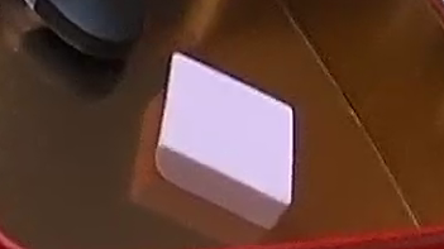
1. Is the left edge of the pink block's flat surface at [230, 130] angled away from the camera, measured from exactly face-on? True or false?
false
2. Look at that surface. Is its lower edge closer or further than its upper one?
closer
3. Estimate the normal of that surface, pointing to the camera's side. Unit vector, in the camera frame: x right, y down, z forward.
(0.43, -0.69, -0.59)
